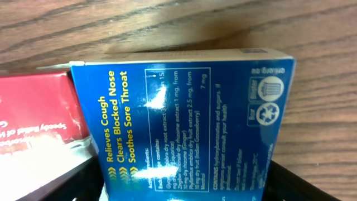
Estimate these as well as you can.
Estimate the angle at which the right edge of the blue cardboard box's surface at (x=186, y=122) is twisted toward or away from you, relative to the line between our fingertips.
toward by 3°
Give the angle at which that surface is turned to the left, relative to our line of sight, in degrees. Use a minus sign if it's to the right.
1
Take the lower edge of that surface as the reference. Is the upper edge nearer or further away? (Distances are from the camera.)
nearer
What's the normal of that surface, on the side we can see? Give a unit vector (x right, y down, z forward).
(-0.06, 0.34, -0.94)
